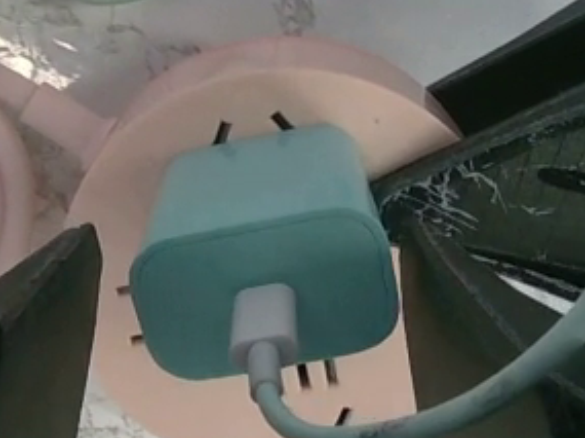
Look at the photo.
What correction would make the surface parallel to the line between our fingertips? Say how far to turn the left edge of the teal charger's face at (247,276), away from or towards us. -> turn it towards us by 1°
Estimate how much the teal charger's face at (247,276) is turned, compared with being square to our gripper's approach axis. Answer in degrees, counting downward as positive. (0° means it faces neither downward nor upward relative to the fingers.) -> -38
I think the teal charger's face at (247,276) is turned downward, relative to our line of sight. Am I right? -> yes
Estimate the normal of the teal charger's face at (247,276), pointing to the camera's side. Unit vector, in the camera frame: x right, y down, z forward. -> (0.02, 0.31, -0.95)
